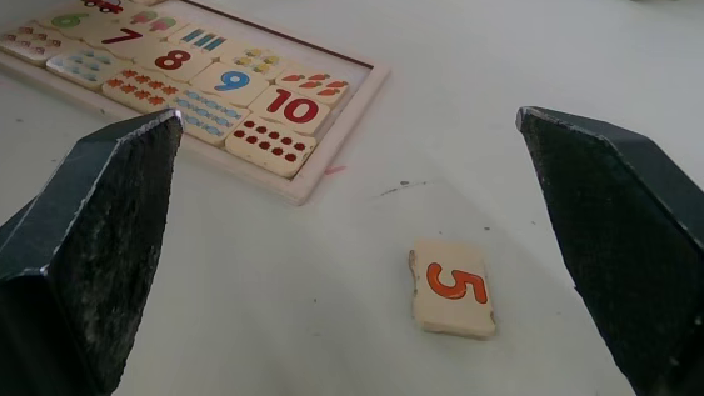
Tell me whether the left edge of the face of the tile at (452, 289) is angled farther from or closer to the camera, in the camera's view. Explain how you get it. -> Normal (right, down, forward): [0.18, -0.68, -0.71]
Result: closer to the camera
